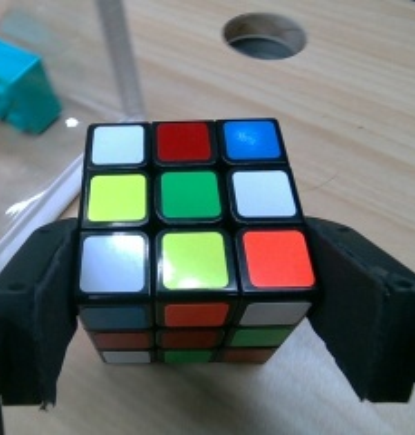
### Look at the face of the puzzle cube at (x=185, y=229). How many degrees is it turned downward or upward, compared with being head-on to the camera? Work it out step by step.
Normal (right, down, forward): (0.10, -0.53, -0.84)
Result: up by 30°

